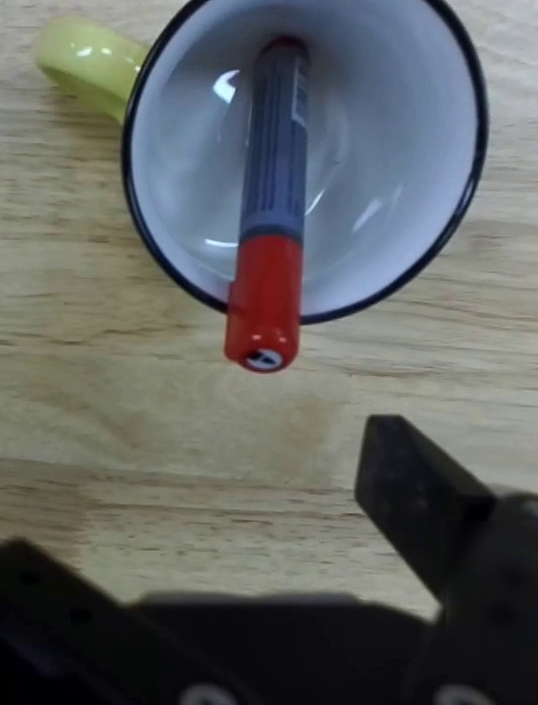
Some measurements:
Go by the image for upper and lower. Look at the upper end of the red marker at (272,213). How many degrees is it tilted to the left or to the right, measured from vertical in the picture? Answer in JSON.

{"direction": "right", "degrees": 4}

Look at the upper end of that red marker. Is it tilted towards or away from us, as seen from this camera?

Away

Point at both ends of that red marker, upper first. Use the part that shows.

(285,38) and (259,372)

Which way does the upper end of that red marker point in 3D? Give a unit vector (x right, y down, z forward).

[0.06, -0.85, 0.53]

